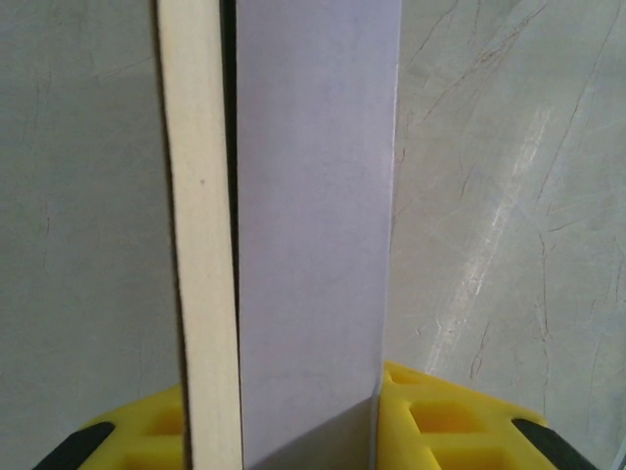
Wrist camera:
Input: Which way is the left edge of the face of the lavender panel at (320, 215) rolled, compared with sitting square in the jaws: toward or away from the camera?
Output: Toward
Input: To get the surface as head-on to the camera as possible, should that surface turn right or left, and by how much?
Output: Turn it left by 14 degrees
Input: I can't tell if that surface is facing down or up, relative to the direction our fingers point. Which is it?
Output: Up
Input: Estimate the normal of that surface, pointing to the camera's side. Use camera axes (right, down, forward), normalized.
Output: [0.22, 0.12, -0.97]
